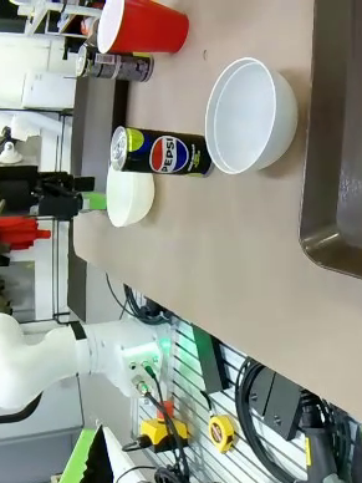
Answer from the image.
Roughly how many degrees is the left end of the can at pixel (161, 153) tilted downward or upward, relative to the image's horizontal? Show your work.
Ends: left (110, 148); right (212, 159)
Result: Upward by 6°

